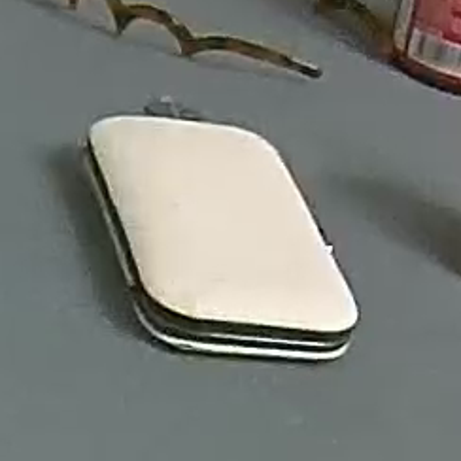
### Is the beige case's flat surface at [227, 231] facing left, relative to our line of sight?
nope

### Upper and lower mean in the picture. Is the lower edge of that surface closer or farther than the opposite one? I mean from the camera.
closer

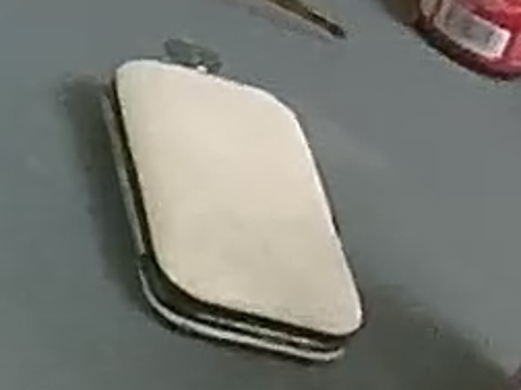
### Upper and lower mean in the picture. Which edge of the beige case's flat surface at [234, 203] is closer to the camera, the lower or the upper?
lower

